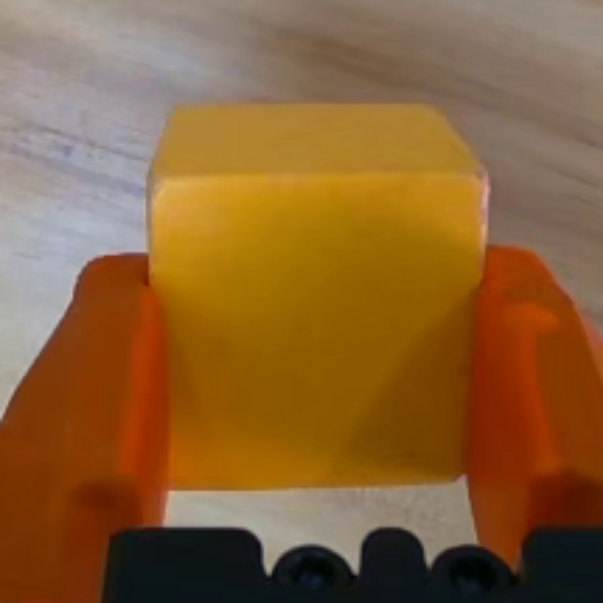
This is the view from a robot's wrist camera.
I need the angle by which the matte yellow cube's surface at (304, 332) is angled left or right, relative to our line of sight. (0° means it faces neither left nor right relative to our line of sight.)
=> 2° right
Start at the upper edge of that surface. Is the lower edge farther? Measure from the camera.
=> yes
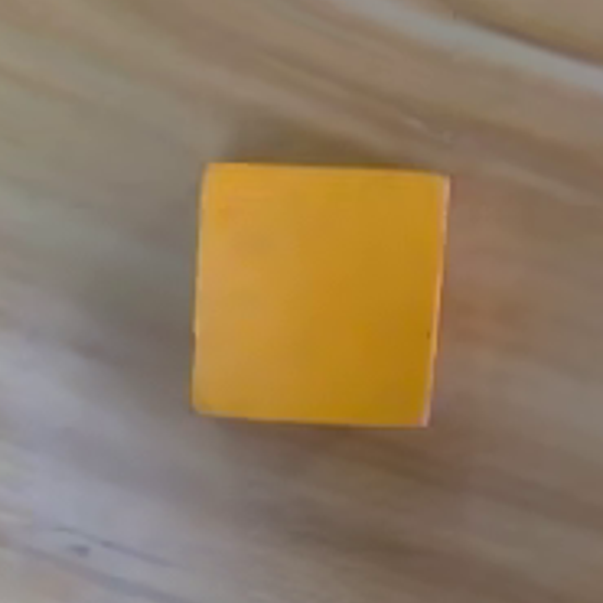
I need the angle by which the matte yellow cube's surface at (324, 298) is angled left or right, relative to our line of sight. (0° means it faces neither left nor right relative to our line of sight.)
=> 1° right
